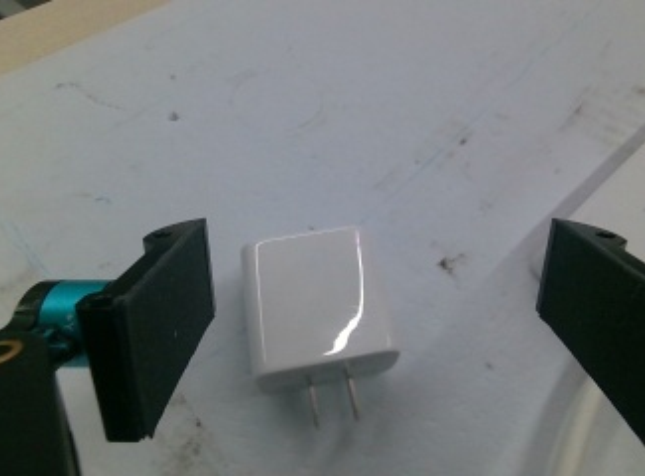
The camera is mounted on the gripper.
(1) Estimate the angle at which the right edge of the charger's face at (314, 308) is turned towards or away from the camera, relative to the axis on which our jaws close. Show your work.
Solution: Normal (right, down, forward): [0.01, -0.55, -0.84]
Line between the fingertips: [1.00, 0.00, -0.03]
Result: away by 2°
